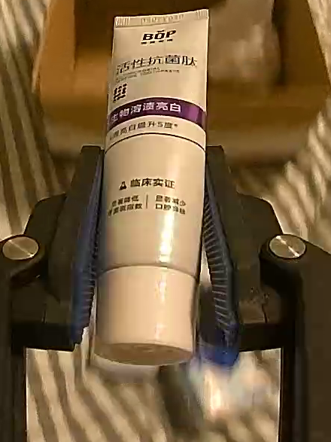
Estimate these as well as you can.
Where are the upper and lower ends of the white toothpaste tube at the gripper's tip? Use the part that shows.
162,6 and 143,368
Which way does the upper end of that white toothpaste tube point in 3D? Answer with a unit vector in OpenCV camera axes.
[0.04, -0.97, 0.25]
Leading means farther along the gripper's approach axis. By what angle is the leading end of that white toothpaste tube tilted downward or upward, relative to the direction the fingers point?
up by 38 degrees
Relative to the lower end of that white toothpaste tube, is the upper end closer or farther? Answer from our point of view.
farther
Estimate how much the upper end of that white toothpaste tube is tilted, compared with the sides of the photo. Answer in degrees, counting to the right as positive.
3
